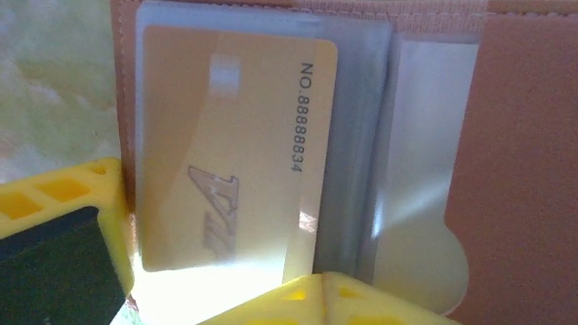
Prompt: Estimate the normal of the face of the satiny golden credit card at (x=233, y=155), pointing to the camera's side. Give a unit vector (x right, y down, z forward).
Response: [-0.40, 0.23, -0.89]

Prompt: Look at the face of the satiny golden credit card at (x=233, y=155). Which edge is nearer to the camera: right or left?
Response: The right edge.

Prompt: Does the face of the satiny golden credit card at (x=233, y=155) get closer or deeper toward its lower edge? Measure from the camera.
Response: Deeper.

